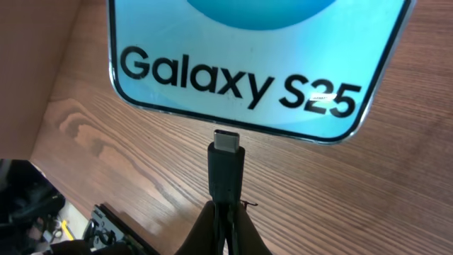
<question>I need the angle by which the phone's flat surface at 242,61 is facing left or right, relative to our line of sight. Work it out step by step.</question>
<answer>Normal (right, down, forward): [-0.15, 0.30, -0.94]
Result: 5° left</answer>
